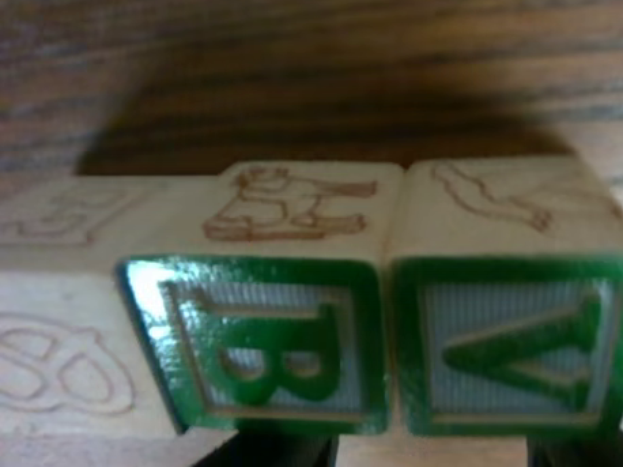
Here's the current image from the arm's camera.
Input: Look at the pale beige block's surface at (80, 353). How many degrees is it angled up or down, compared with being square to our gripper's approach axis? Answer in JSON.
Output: {"direction": "down", "degrees": 1}
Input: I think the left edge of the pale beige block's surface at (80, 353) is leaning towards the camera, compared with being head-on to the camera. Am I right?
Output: No.
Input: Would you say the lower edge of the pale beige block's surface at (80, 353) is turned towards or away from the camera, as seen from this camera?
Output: Away.
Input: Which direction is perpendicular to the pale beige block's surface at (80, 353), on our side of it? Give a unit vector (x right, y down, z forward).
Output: x=-0.34, y=0.45, z=-0.82
